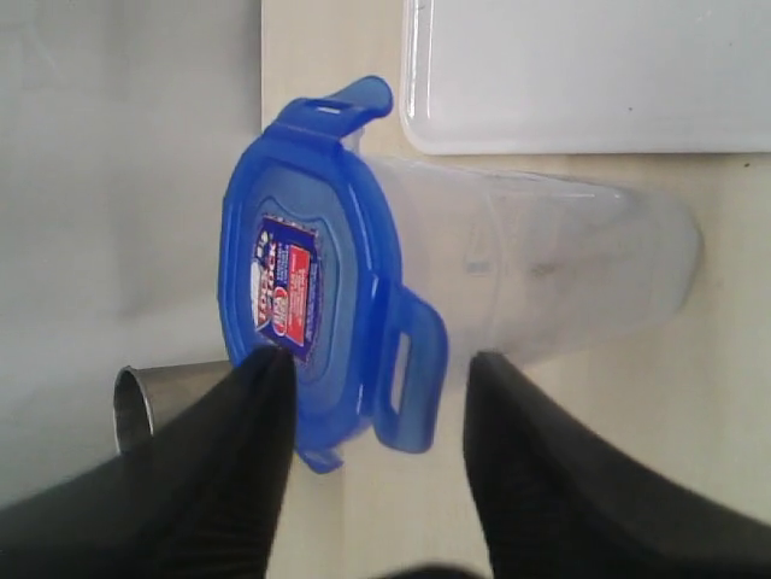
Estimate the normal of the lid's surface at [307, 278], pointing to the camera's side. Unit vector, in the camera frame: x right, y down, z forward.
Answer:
x=-0.79, y=0.10, z=-0.61
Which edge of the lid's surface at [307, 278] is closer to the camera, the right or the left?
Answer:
Right.
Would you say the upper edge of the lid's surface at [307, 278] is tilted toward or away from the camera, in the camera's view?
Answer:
Toward.
